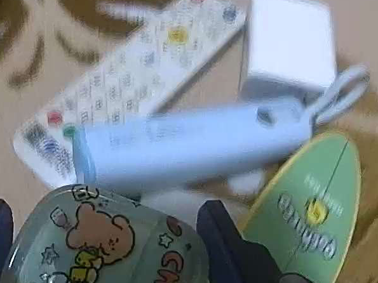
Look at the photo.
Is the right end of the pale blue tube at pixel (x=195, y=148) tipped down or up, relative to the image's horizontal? up
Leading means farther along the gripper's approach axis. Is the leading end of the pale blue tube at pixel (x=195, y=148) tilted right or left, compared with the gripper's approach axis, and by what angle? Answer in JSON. {"direction": "right", "degrees": 74}
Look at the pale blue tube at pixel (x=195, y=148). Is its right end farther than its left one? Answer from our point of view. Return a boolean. true
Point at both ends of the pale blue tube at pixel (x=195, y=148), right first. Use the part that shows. (x=314, y=122) and (x=74, y=169)
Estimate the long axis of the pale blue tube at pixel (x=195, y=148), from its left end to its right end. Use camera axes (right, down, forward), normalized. x=0.89, y=-0.16, z=0.44
